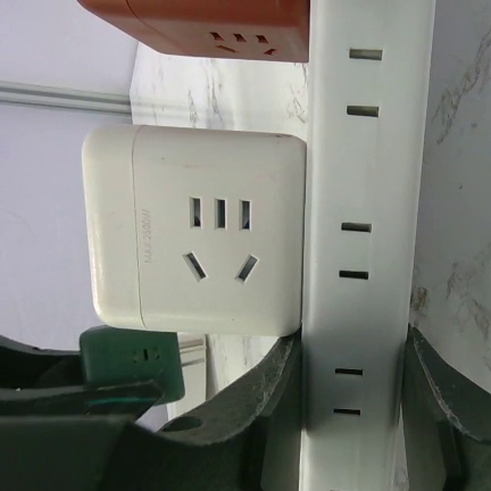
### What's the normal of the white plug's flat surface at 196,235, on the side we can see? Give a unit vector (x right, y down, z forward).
[-0.21, 0.15, -0.97]

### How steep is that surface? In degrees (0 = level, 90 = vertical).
59°

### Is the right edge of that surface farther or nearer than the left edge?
nearer

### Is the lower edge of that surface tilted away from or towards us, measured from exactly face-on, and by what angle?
8° away

